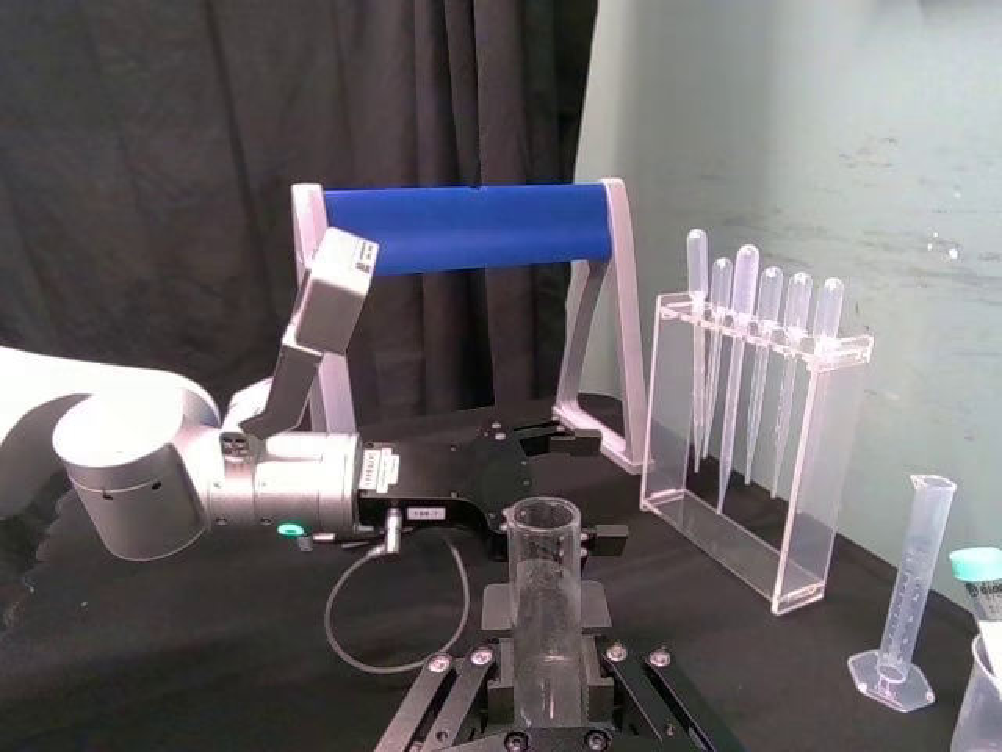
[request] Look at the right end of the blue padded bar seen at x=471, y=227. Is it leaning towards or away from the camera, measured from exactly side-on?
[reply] Away from the camera.
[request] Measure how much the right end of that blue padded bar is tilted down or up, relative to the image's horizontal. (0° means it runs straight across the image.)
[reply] Up by 3 deg.
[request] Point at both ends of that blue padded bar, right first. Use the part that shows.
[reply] x=611, y=221 and x=328, y=234
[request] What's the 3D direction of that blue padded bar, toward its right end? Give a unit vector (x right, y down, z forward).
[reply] [0.90, -0.14, 0.42]
